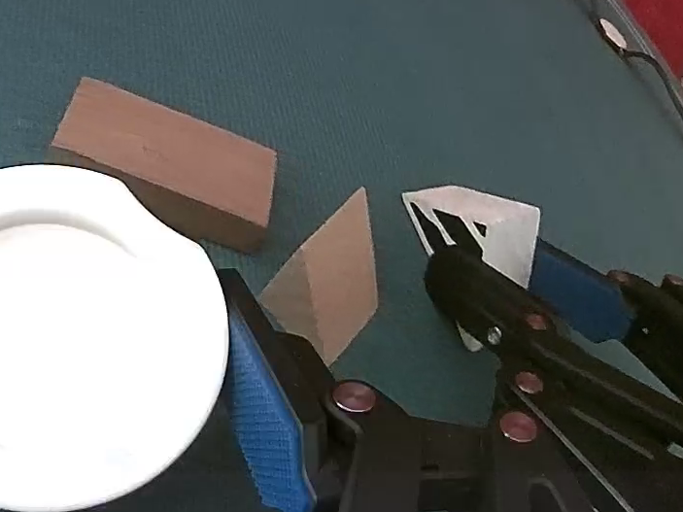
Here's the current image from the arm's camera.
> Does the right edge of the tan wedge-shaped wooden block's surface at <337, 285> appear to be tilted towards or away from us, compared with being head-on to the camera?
Away.
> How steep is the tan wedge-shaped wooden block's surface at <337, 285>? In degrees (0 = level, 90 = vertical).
44 degrees.
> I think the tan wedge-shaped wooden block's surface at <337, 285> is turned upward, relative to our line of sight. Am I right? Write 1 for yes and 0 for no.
0
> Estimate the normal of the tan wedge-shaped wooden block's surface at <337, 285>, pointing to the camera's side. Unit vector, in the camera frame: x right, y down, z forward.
[0.87, 0.15, -0.48]
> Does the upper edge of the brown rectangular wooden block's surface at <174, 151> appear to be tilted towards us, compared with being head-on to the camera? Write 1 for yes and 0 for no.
0
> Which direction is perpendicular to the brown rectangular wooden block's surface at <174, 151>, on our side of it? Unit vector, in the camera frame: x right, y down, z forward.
[0.50, -0.44, -0.75]
